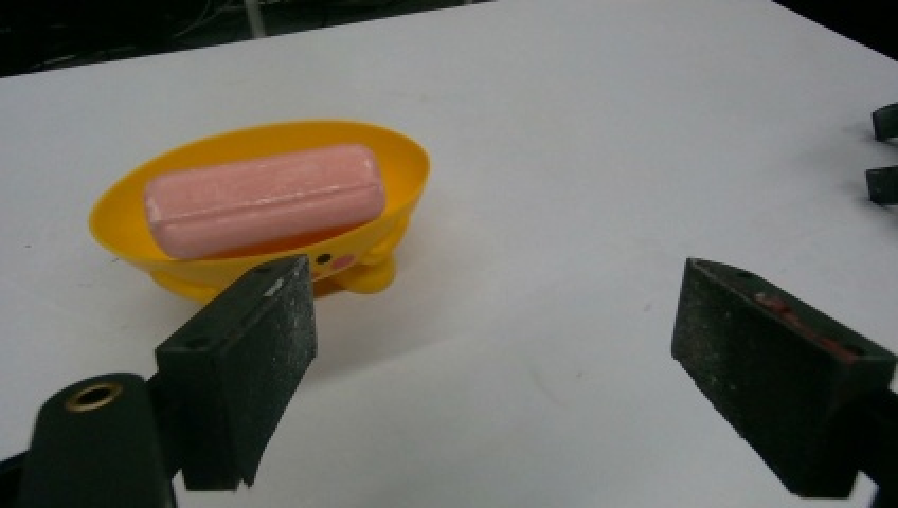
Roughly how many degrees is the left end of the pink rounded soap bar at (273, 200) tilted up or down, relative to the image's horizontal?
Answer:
13° down
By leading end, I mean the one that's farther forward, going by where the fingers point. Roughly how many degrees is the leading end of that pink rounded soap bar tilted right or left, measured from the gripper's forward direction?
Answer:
70° right
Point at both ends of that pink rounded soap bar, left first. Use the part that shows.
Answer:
(150, 228) and (380, 176)
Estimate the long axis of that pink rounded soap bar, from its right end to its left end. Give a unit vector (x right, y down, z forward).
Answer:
(-0.93, 0.26, -0.27)
